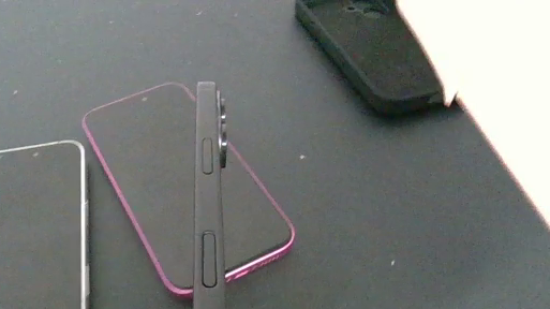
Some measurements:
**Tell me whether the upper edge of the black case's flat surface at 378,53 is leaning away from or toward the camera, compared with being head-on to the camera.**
away

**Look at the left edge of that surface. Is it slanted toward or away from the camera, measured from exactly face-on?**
toward

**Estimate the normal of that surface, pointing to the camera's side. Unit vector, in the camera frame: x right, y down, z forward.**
(0.09, -0.74, -0.67)

